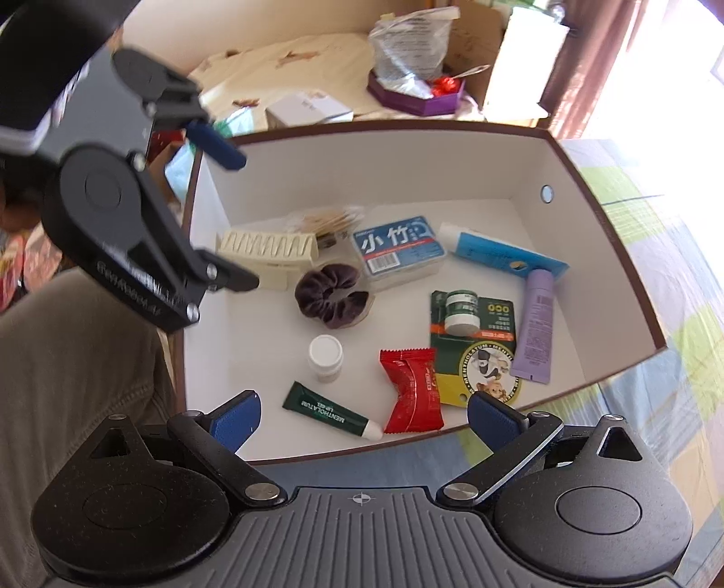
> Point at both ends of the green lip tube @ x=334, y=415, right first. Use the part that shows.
x=381, y=436 and x=288, y=392
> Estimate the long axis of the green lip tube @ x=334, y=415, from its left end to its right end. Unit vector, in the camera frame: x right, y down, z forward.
[0.90, 0.33, -0.28]
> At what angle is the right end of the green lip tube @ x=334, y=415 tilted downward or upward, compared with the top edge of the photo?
25 degrees down
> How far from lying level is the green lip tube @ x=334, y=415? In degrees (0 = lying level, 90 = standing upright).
9 degrees
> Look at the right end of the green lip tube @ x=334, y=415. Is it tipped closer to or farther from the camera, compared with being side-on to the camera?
Closer
